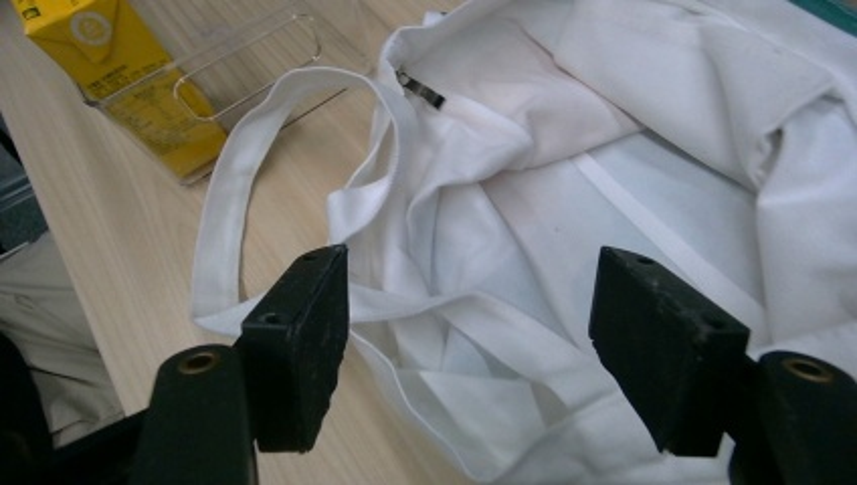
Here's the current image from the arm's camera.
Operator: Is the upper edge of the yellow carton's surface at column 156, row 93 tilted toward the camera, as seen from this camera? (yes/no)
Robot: yes
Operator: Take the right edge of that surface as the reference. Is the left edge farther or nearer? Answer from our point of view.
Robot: nearer
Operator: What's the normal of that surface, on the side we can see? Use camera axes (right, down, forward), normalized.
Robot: x=0.62, y=0.67, z=-0.41
